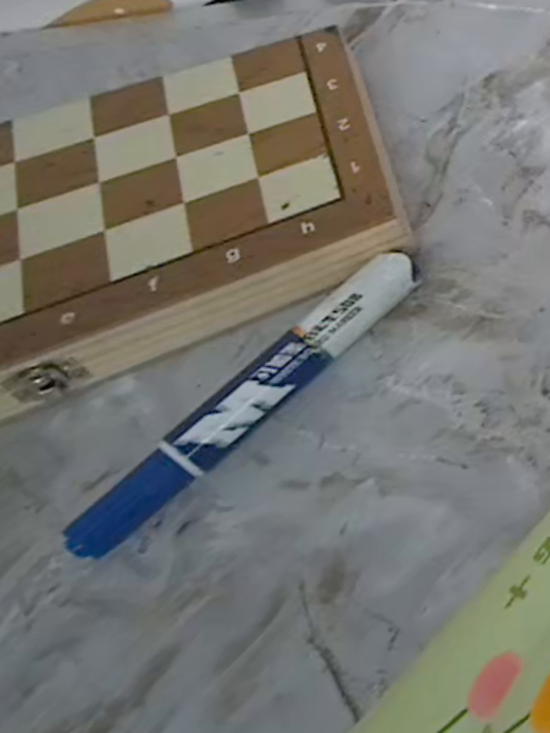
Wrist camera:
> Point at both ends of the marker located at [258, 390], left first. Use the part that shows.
[71, 553] and [410, 258]
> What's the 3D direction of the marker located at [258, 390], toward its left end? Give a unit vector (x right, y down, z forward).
x=-0.72, y=0.69, z=-0.02
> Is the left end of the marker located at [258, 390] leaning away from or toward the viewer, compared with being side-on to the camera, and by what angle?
0°.
